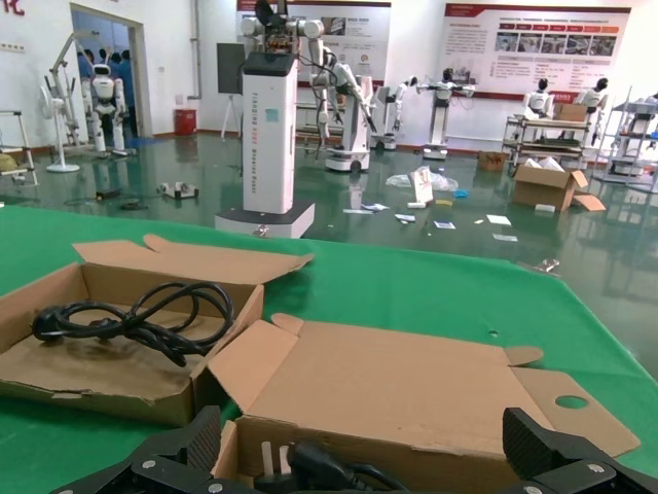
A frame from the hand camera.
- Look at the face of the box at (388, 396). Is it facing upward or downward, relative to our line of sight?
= Up.
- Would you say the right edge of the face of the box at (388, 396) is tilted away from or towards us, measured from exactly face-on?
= Away.
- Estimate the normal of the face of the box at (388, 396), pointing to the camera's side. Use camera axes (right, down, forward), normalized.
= x=0.10, y=-0.98, z=-0.15
